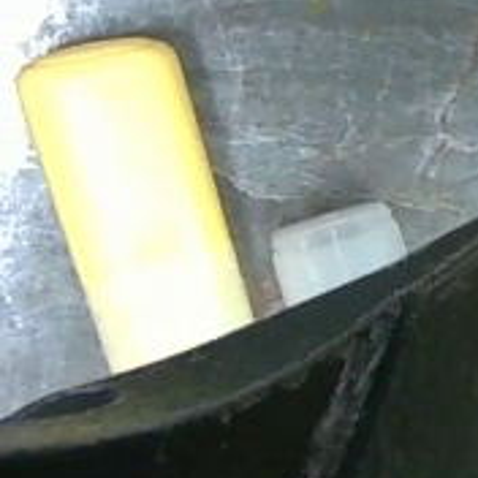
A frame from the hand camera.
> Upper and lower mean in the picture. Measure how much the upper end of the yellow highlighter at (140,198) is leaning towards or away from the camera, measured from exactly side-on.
towards by 15 degrees
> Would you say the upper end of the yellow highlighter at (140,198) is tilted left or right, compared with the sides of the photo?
left
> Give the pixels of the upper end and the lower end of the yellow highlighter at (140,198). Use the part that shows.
(96,42) and (183,351)
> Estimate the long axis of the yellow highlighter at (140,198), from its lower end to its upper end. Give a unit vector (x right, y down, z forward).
x=-0.24, y=-0.92, z=-0.31
